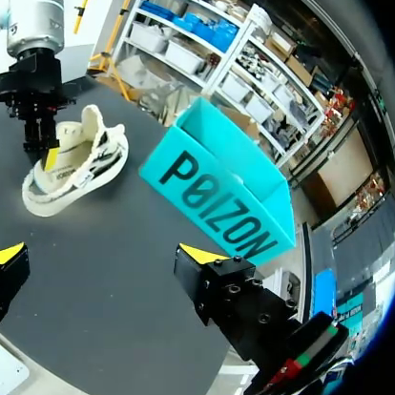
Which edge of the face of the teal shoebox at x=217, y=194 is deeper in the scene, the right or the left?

the left edge

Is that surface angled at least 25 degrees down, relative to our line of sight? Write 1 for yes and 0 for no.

1

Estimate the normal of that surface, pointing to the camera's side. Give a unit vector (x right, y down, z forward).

x=-0.26, y=0.57, z=-0.78

